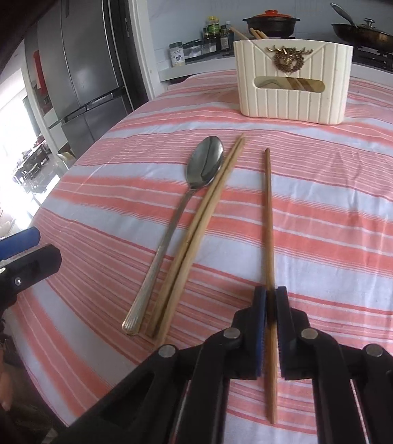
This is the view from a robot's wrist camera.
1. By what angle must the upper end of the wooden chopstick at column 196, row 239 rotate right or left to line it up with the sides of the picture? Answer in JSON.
{"turn": "left", "degrees": 22}
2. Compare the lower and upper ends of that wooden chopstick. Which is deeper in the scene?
upper
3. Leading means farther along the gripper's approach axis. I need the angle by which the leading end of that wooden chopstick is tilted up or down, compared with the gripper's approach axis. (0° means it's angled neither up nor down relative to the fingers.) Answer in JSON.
{"direction": "up", "degrees": 41}
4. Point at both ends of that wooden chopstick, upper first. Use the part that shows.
column 244, row 135 and column 160, row 347
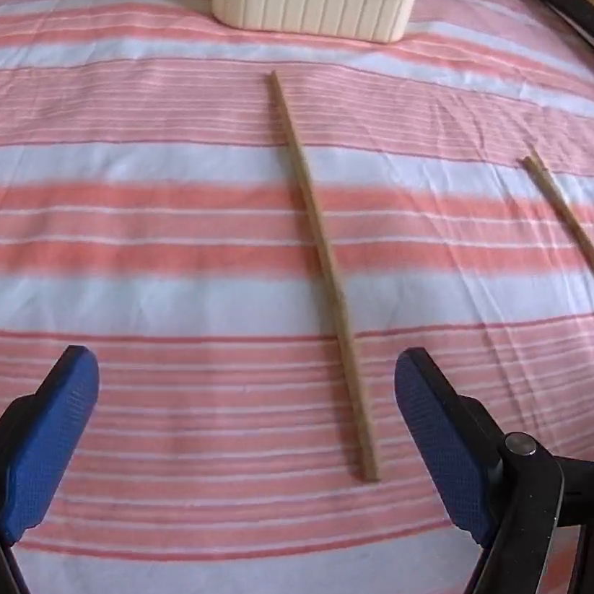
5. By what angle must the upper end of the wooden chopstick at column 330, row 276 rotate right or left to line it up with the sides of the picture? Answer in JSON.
{"turn": "right", "degrees": 14}
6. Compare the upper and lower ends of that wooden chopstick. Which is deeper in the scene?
upper
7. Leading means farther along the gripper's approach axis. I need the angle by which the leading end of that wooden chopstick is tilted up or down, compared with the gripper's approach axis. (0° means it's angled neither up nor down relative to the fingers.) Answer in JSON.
{"direction": "up", "degrees": 39}
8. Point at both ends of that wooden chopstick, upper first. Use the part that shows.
column 273, row 72 and column 376, row 482
